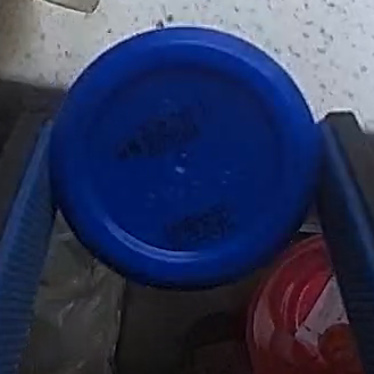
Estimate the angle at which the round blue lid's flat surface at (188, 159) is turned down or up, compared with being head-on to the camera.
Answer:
8 degrees down
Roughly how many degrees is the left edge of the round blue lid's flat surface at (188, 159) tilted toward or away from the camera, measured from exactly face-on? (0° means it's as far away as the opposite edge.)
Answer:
4 degrees away
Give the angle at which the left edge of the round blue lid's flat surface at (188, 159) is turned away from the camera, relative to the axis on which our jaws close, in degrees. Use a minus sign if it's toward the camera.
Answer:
4
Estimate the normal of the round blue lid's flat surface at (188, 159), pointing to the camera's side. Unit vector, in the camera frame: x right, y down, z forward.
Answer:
(-0.07, 0.18, -0.98)
